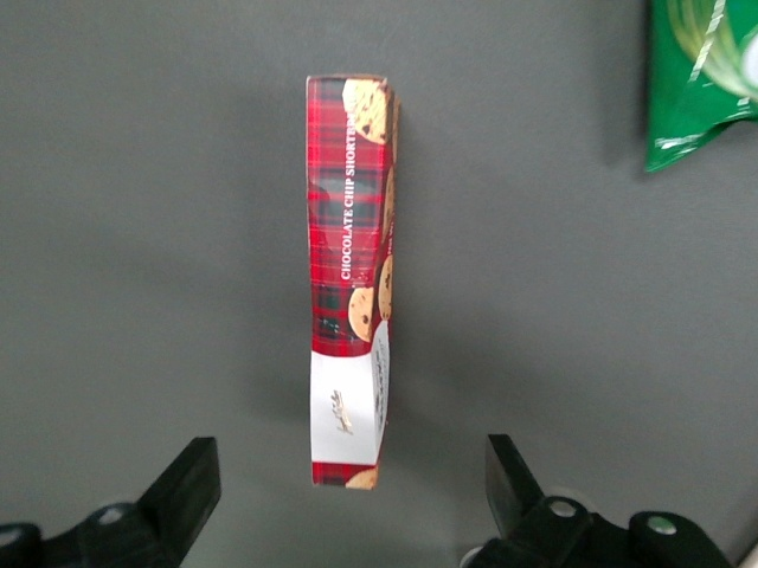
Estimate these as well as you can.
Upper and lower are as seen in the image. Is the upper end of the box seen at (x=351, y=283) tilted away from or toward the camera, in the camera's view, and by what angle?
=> toward the camera by 15°
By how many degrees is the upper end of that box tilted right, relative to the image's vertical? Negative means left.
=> 0
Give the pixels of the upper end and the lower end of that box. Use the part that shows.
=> (x=352, y=75) and (x=350, y=488)
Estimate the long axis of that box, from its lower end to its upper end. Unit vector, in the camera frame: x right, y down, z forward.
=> (0.02, -0.98, -0.22)
